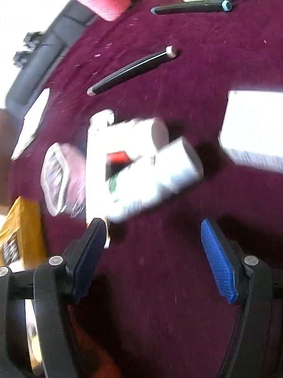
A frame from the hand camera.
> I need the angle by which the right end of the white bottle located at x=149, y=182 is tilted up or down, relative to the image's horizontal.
31° up.
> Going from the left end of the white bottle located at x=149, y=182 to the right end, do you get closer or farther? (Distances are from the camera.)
Closer.
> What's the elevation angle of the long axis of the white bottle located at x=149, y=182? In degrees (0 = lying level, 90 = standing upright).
4°.
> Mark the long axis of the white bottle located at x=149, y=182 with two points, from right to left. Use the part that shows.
x=196, y=153 and x=102, y=210
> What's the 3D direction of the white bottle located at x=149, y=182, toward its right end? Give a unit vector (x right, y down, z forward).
(0.76, -0.46, -0.45)
